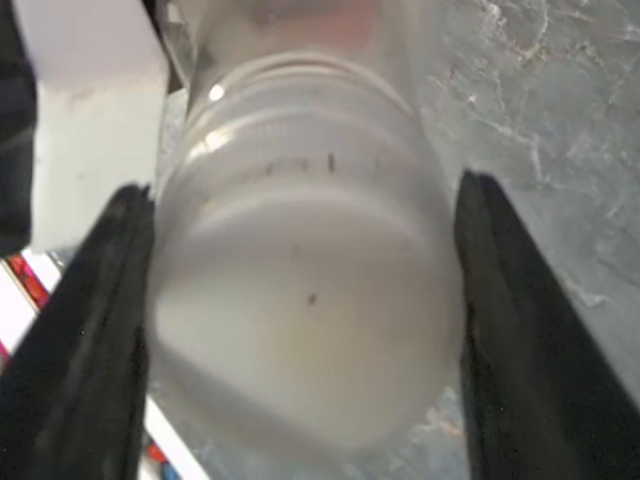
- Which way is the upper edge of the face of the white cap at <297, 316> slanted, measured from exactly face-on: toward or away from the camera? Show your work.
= Normal (right, down, forward): [0.02, 0.52, -0.85]
Result: Toward
